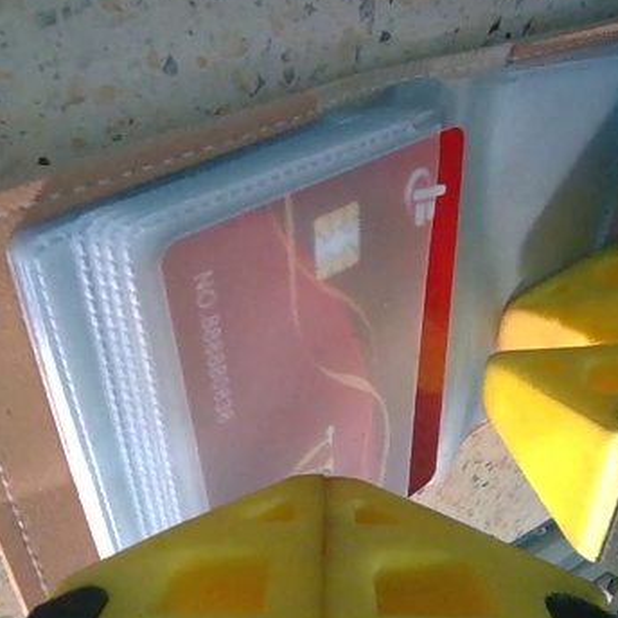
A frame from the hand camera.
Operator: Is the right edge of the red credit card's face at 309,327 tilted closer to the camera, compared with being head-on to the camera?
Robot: no
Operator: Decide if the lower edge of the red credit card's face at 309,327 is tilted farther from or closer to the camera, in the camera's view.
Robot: farther
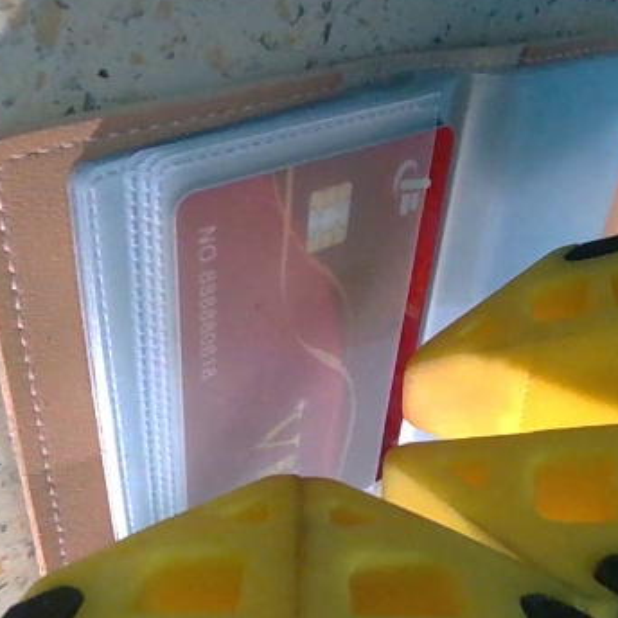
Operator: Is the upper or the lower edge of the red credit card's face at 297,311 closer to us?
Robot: upper
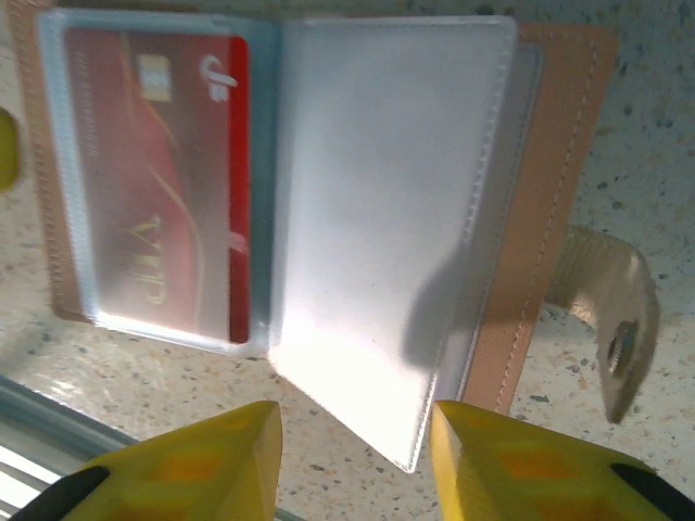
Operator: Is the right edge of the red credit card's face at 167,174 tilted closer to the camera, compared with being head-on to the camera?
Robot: yes
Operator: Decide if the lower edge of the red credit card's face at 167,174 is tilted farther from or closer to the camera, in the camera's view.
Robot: farther
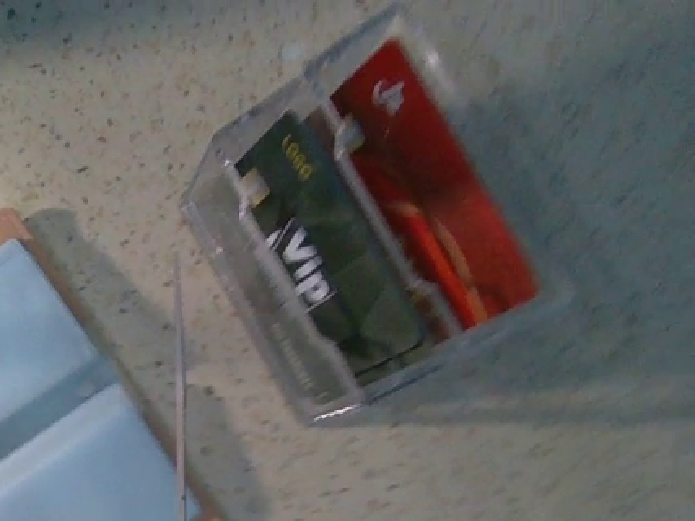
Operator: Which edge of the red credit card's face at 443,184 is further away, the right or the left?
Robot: left
